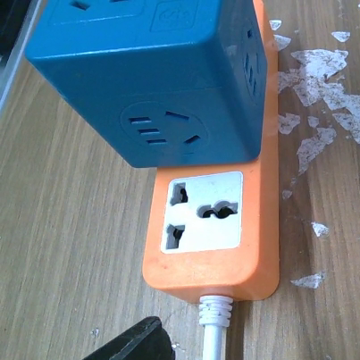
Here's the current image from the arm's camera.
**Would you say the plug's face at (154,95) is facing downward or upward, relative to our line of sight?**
down

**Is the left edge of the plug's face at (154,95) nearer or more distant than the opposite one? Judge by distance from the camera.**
more distant

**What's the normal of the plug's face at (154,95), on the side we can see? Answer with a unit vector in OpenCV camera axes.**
[-0.15, 0.86, -0.49]

